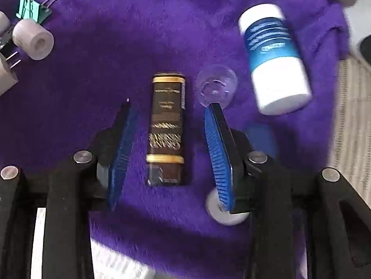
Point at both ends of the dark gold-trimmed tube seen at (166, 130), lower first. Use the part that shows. (163, 187) and (169, 73)
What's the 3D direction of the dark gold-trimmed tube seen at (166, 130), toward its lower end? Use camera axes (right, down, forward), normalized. (-0.03, 0.97, -0.23)
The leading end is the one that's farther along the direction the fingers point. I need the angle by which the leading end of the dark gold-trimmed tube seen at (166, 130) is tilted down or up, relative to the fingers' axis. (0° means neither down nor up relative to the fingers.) 40° up
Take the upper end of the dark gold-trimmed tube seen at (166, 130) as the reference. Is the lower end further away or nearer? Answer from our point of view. Nearer
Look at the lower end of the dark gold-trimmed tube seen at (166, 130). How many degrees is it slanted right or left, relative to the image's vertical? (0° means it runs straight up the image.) 3° left
